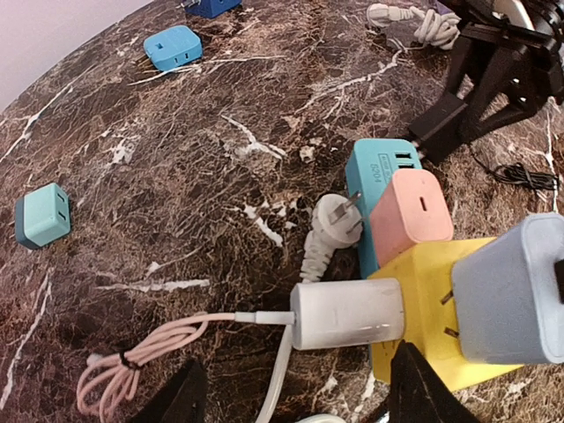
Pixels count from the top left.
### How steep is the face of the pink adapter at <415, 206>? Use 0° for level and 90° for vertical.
2 degrees.

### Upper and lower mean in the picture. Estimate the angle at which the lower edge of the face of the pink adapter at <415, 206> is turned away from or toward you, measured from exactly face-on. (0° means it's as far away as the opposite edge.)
30 degrees toward.

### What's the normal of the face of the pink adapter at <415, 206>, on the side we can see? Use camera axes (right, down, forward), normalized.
(-0.01, -0.45, -0.89)

